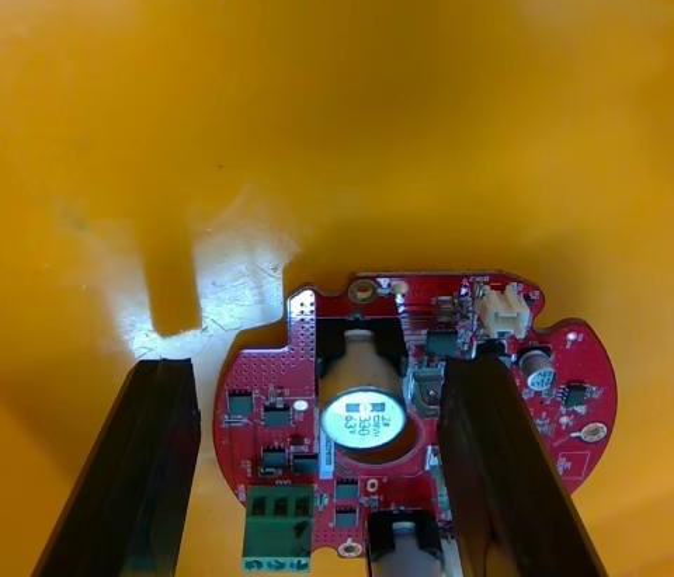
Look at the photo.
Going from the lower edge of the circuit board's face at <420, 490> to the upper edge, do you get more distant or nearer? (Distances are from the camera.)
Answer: Nearer.
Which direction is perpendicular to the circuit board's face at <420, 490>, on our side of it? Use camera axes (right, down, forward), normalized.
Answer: [0.05, 0.64, -0.76]
